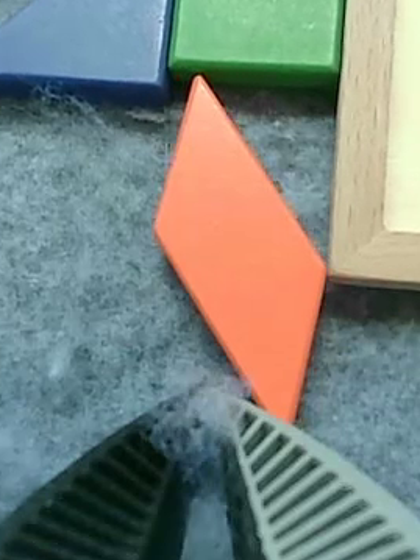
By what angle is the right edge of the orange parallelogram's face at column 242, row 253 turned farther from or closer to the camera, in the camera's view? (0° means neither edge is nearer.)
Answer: 4° closer.
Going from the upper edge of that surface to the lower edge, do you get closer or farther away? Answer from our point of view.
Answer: Closer.
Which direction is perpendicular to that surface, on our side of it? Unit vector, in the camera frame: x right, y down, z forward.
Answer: (-0.11, -0.18, -0.98)
